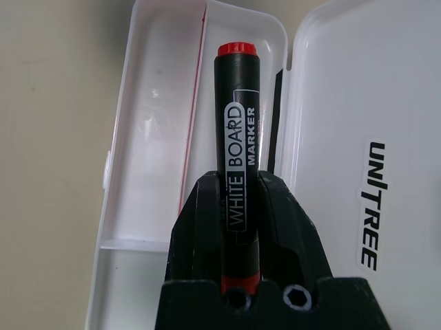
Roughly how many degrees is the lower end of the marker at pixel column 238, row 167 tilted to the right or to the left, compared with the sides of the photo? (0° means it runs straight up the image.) 1 degree right
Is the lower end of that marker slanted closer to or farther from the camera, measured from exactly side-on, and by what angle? 8 degrees farther
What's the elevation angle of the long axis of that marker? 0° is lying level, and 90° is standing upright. 9 degrees
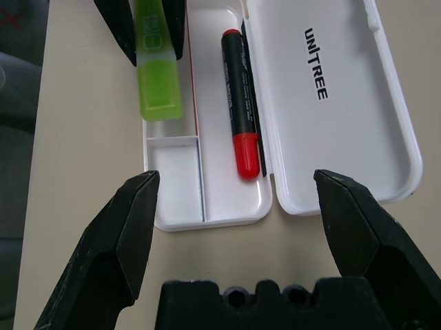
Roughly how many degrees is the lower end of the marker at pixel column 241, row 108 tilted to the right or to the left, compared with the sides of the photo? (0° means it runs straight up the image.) 8 degrees right
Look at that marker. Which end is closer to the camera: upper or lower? Lower
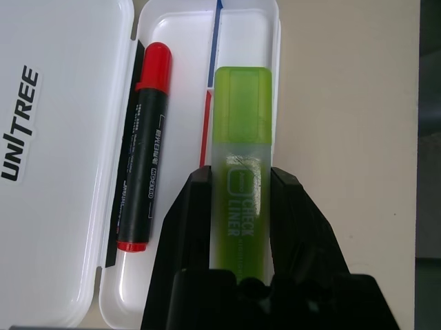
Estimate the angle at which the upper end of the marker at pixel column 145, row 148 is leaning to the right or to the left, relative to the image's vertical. 8 degrees right
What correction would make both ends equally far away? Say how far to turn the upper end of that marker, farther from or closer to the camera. Turn it 12 degrees closer to the camera
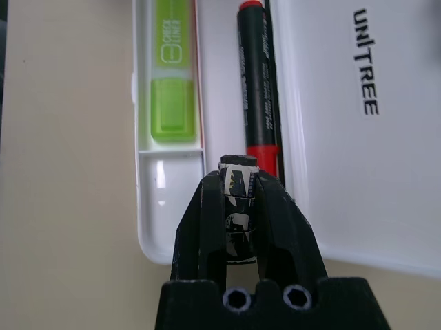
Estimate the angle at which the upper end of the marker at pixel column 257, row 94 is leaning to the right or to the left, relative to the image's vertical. 4 degrees left
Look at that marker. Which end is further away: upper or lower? Upper
